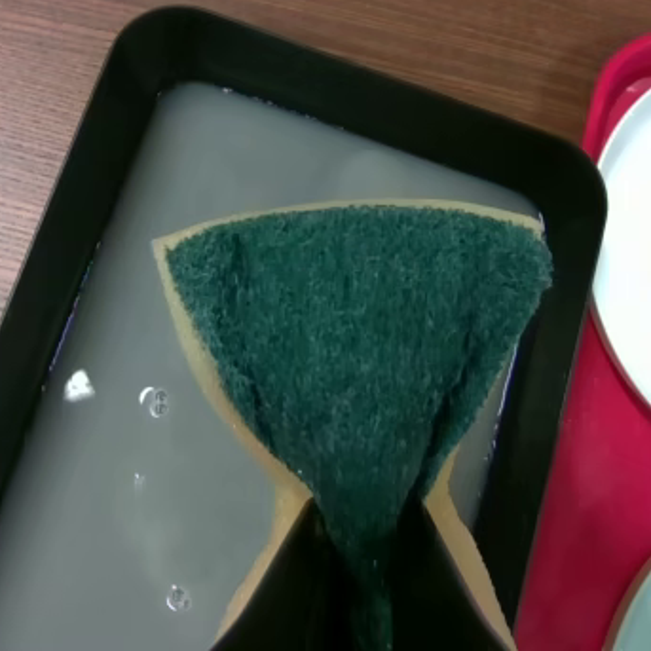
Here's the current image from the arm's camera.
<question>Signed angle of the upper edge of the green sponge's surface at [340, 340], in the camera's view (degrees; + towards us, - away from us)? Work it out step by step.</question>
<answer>Normal (right, down, forward): [-0.06, -0.06, -1.00]
Result: -2</answer>
